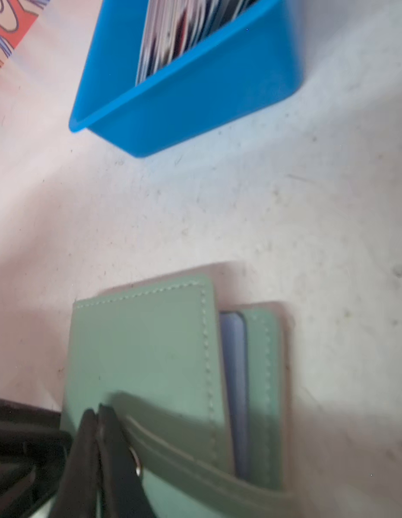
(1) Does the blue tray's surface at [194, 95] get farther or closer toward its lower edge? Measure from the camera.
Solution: Farther.
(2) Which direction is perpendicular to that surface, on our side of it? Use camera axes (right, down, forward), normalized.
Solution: (0.00, 0.98, -0.18)
